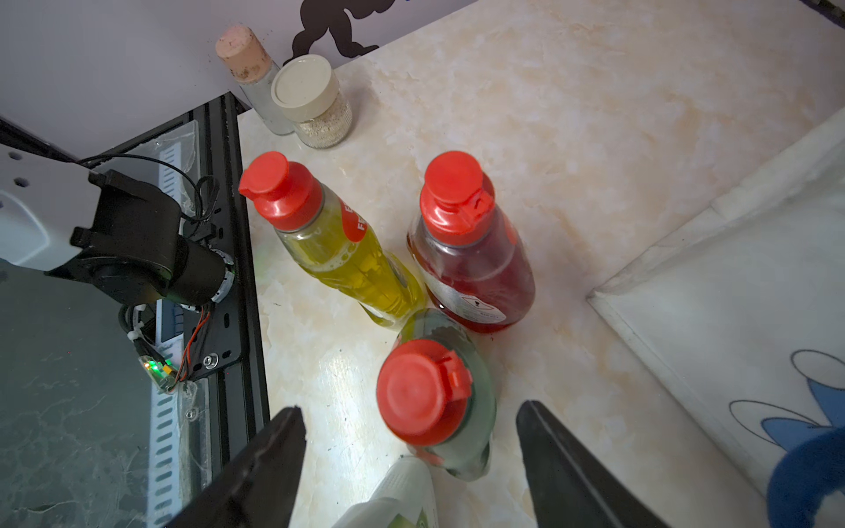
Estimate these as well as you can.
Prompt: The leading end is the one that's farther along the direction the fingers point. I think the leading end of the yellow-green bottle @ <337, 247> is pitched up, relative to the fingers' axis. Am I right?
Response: no

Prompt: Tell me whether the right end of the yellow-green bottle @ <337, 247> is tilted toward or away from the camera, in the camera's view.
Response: away from the camera

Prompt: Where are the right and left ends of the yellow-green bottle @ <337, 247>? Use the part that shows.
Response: <413, 318> and <248, 166>

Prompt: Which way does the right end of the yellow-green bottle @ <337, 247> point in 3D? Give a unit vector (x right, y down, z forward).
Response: [0.41, 0.50, 0.77]

